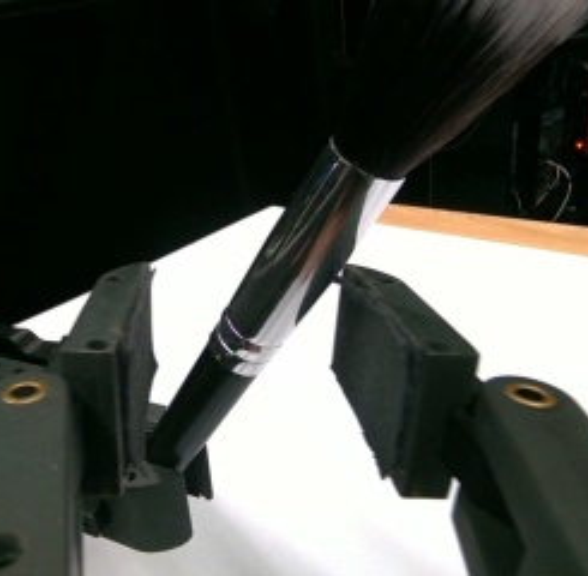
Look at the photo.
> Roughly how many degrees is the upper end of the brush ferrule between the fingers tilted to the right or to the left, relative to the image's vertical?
To the right by 34°
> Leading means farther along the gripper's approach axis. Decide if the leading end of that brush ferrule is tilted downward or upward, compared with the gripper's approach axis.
Downward
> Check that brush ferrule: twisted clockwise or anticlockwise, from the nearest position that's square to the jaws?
Clockwise
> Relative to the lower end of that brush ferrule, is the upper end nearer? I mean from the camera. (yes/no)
Yes
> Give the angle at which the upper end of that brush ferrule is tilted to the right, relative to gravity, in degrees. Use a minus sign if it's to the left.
37
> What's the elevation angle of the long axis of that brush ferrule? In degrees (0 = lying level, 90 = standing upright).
52°
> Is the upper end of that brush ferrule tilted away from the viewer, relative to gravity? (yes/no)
No
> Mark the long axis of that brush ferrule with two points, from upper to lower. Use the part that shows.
(367, 159) and (226, 367)
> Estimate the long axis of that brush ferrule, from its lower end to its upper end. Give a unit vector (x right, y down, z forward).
(0.48, -0.69, -0.54)
